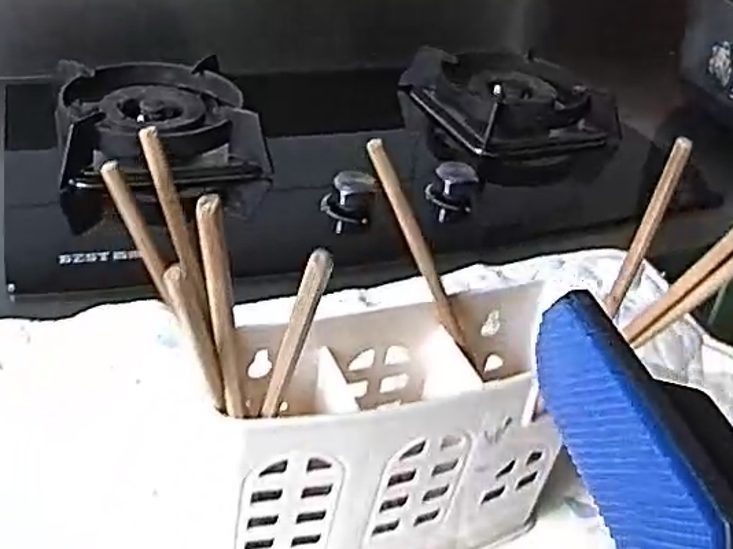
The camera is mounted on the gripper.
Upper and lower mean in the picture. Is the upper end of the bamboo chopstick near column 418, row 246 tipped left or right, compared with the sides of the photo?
Left.
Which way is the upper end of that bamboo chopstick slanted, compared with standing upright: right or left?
Left.
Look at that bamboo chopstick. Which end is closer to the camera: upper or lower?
Upper.
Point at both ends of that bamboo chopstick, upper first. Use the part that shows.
column 371, row 138 and column 463, row 355
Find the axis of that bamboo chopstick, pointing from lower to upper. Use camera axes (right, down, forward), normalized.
[-0.37, -0.81, -0.45]
